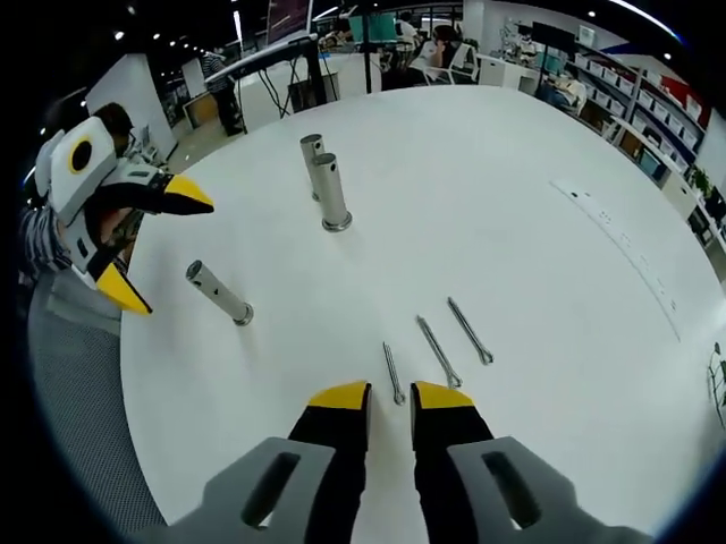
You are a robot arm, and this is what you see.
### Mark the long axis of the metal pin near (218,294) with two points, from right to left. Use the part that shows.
(250,320) and (189,267)

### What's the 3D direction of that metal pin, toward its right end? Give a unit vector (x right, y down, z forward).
[0.10, 0.53, 0.84]

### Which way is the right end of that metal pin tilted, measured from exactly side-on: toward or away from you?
Away.

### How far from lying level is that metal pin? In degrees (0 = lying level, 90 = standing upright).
88 degrees.

